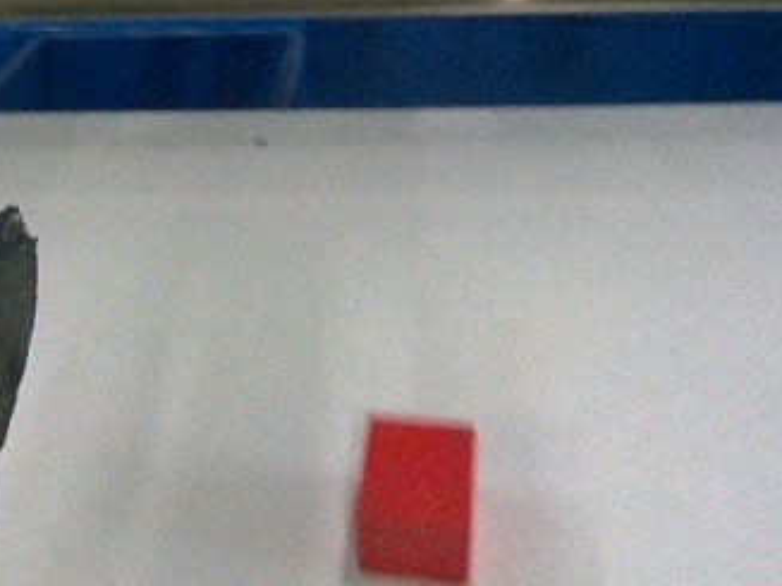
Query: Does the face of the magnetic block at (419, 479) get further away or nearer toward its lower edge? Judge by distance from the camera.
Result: Nearer
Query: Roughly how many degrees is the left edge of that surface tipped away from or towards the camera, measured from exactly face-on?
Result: 2 degrees away
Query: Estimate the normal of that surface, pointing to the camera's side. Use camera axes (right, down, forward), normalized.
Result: [-0.06, -0.68, -0.73]
